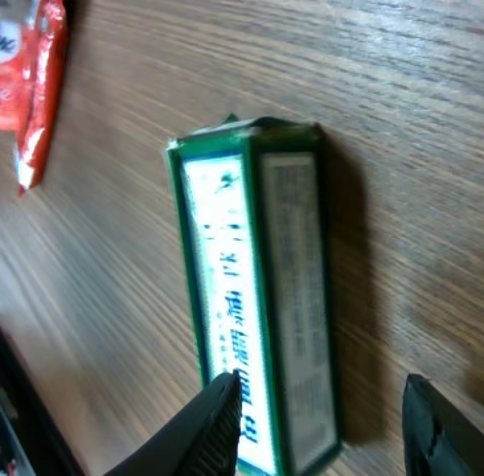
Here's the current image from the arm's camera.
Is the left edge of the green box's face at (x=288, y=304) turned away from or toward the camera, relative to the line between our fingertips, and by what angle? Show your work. Normal (right, down, forward): (0.59, 0.06, -0.81)
Line between the fingertips: (0.98, 0.01, -0.19)
Result: 47 degrees toward the camera
